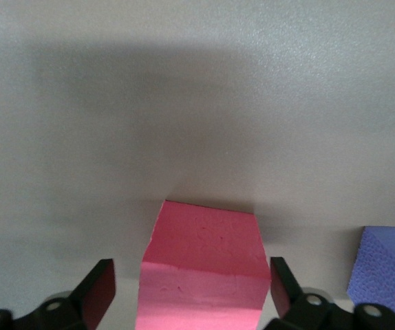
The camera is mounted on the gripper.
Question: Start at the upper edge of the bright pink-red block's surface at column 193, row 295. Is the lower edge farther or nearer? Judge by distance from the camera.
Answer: Farther

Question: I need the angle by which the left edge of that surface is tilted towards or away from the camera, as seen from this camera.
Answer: 4 deg away

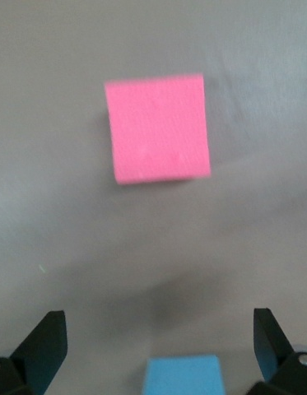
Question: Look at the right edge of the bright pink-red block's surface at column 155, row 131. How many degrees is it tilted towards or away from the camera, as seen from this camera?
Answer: 6 deg towards

